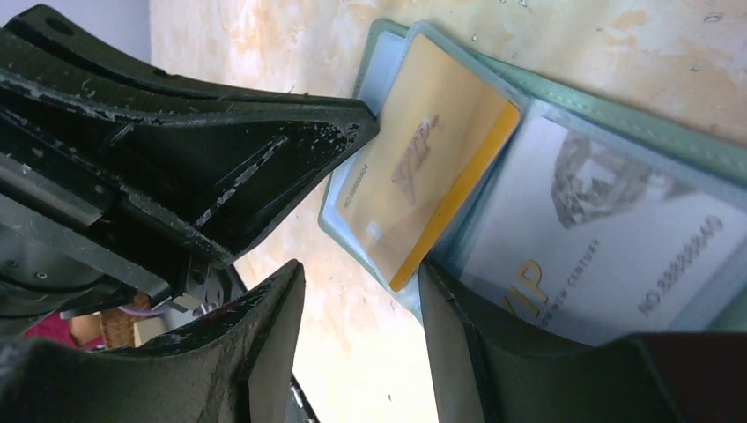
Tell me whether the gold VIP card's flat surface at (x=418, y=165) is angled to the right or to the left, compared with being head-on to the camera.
to the left
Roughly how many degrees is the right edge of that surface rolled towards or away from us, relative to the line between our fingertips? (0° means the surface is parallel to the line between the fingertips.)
towards us by 53°
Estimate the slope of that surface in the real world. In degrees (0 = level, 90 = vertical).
5°
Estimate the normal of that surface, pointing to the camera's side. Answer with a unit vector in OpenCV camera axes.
(-0.79, 0.04, -0.61)
